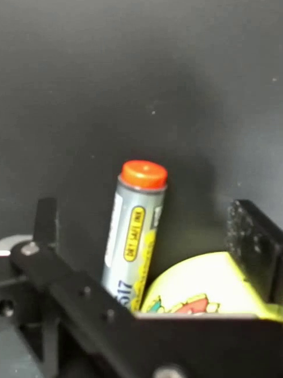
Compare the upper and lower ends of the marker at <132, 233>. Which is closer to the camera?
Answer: Upper
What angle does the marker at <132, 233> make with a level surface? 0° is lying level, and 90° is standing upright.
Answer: 0°
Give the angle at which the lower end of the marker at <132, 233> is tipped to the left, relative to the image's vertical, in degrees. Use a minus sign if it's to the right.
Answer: 9
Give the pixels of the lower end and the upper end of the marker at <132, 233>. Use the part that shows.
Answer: <120, 309> and <144, 160>
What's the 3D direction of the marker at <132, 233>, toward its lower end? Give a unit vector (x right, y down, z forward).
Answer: (-0.15, 0.92, 0.37)
